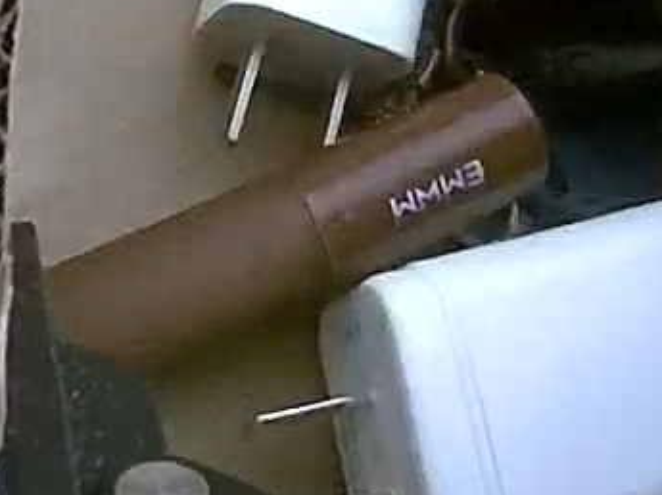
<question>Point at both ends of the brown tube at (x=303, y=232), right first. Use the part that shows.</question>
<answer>(x=537, y=114) and (x=62, y=338)</answer>
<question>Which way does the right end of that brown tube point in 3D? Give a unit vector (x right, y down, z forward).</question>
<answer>x=0.90, y=-0.41, z=0.16</answer>
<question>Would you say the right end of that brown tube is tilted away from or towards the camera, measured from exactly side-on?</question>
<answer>away</answer>
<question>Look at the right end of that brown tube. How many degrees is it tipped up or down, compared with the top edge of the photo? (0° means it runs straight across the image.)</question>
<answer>up by 25 degrees</answer>
